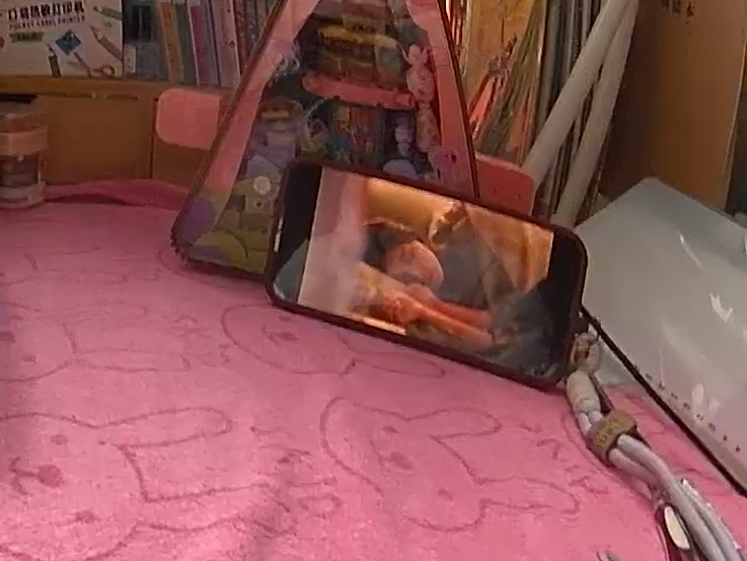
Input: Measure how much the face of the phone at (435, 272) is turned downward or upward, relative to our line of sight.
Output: 6° upward
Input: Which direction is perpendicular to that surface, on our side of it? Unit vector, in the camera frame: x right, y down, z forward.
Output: [-0.02, -0.09, -1.00]
